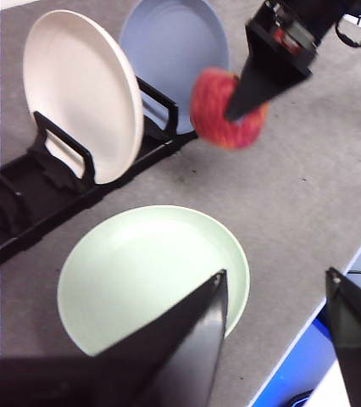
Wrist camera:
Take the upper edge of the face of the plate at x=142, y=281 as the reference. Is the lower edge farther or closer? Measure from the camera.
closer
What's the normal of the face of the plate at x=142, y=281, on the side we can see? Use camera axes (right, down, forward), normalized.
[-0.05, -0.58, -0.81]
